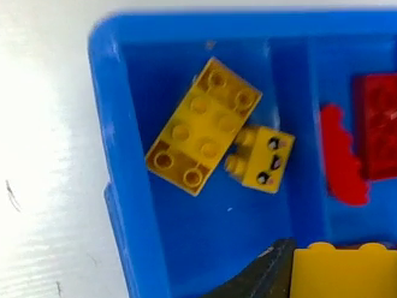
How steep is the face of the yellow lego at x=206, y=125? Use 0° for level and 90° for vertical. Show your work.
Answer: Normal (right, down, forward): [0.13, 0.08, -0.99]
Up: [0.18, 0.10, -0.98]
Result: 3°
